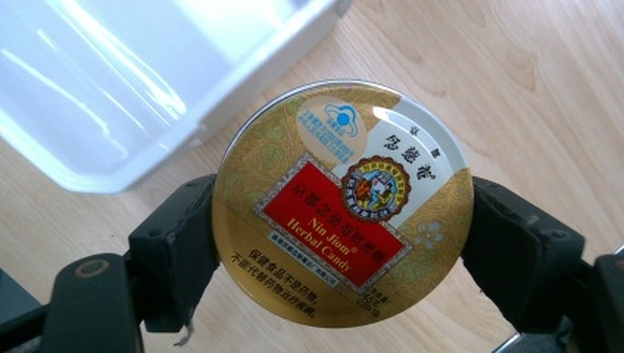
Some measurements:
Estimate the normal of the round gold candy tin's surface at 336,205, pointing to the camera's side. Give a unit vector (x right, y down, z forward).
[0.05, 0.28, -0.96]
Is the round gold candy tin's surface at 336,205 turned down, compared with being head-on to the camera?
Yes.
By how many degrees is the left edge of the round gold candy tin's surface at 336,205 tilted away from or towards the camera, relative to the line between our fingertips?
3° towards.
